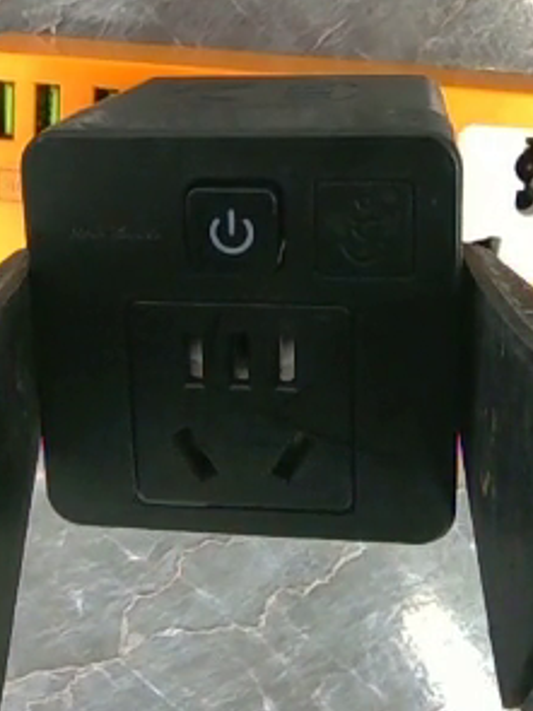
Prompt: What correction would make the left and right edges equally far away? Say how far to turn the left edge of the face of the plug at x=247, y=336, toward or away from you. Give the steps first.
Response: Normal (right, down, forward): [-0.11, 0.36, -0.93]
Result: turn it 8 degrees toward me

